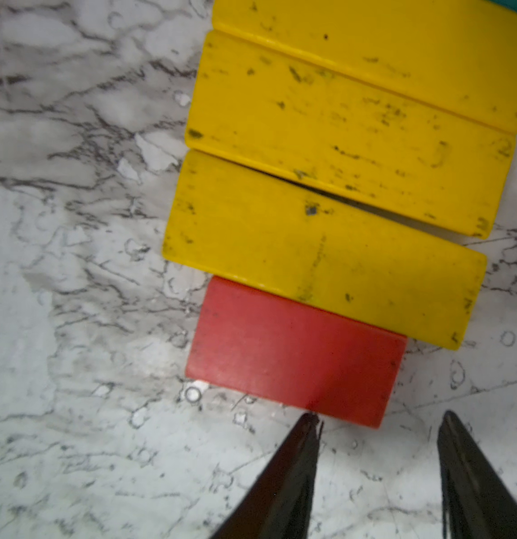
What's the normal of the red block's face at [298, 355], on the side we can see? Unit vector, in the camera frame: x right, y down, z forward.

[-0.32, 0.11, -0.94]

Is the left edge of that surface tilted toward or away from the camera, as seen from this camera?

Away.

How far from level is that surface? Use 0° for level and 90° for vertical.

1°.

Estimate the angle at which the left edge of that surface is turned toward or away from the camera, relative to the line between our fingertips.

4° toward.

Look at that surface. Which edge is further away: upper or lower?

Lower.

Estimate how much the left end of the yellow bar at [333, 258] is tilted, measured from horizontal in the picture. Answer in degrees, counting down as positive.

-20

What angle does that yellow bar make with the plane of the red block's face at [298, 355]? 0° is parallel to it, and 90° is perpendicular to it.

2°.

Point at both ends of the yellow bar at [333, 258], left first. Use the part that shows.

[170, 199] and [473, 308]

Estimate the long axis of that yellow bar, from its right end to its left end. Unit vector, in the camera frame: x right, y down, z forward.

[-0.91, -0.32, 0.24]

